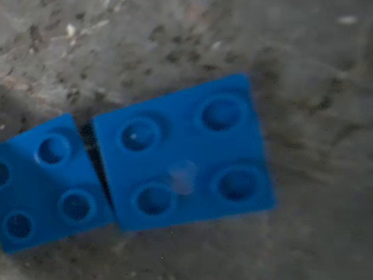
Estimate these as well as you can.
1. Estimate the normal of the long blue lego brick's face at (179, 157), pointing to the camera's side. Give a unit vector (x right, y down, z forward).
[0.27, -0.01, -0.96]
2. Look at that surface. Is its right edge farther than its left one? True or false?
true
